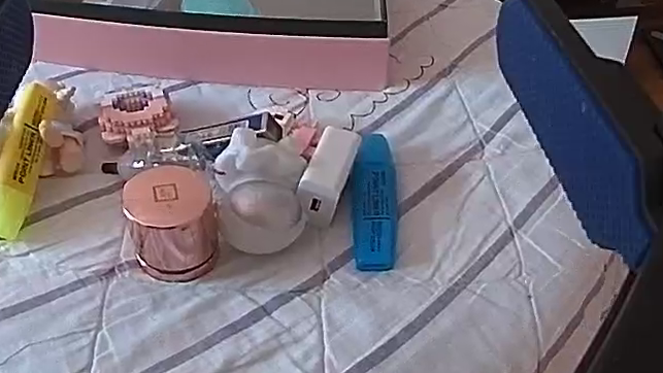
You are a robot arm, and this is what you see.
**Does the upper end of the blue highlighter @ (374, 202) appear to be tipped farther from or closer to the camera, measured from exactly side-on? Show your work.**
Ends: upper (372, 133); lower (375, 270)
Axis, lower to upper (right, down, forward): (0.02, -0.77, 0.63)
Result: farther

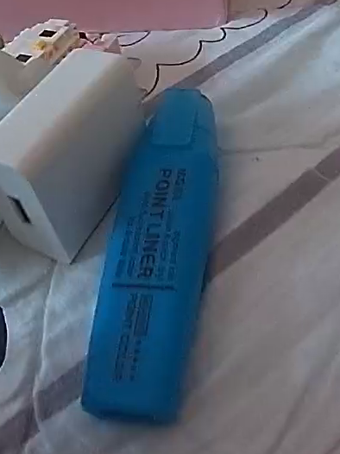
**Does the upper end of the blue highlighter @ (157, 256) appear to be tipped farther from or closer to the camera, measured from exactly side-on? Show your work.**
Ends: upper (190, 89); lower (128, 422)
Axis, lower to upper (right, down, forward): (0.15, -0.82, 0.56)
Result: farther

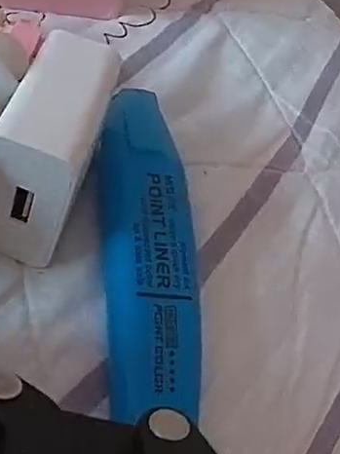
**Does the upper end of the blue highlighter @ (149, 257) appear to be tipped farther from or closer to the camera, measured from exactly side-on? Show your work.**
Ends: upper (123, 89); lower (155, 426)
Axis, lower to upper (right, down, forward): (-0.15, -0.81, 0.56)
Result: farther

